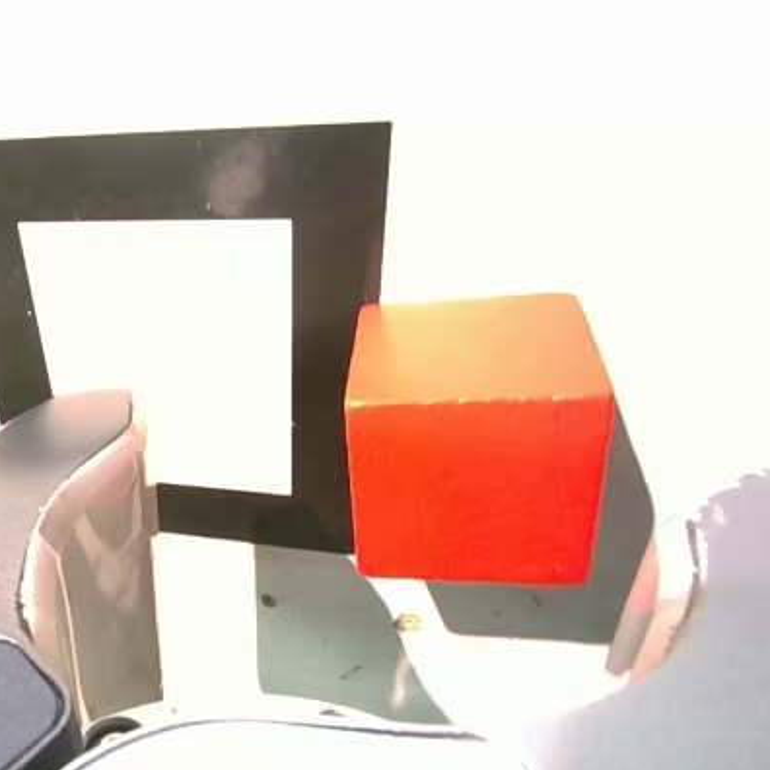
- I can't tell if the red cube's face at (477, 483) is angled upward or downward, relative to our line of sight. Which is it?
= Down.
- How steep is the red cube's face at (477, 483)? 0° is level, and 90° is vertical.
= 3 degrees.
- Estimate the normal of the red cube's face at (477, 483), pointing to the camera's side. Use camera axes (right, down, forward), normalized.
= x=-0.03, y=0.46, z=-0.89
